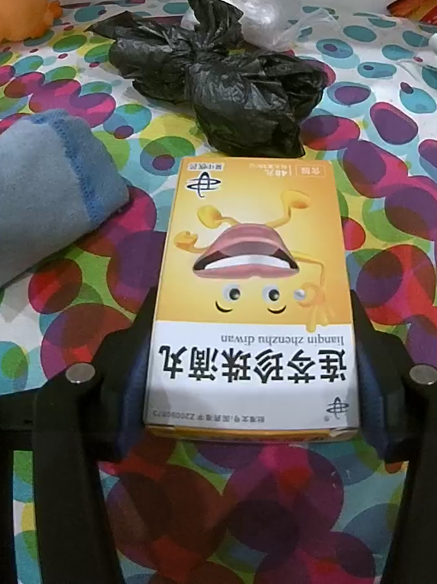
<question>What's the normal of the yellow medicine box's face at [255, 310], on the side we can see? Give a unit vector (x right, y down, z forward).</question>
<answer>[-0.07, -0.41, -0.91]</answer>
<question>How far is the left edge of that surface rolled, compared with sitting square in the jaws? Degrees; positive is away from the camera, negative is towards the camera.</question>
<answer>0</answer>
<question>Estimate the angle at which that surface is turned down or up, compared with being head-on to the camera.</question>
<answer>21° up</answer>
